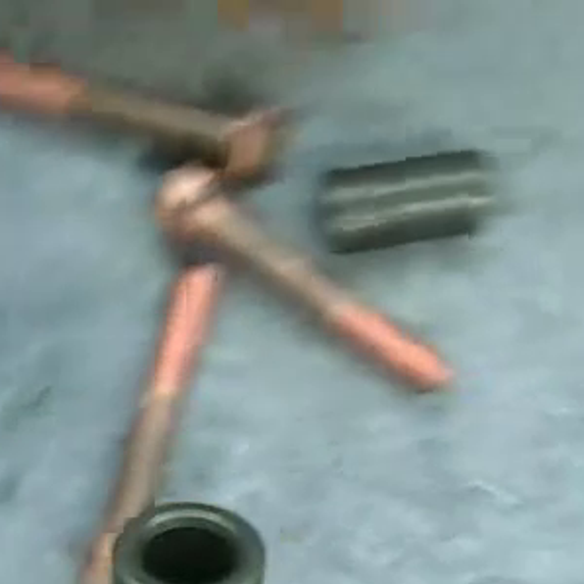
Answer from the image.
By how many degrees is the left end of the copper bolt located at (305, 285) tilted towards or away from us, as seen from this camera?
towards by 1°
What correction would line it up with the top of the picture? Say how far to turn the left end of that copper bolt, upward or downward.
turn it down by 36°
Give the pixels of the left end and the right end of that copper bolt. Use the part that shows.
(162, 182) and (445, 385)
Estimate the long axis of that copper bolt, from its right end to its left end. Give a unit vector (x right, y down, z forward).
x=-0.82, y=-0.58, z=0.00
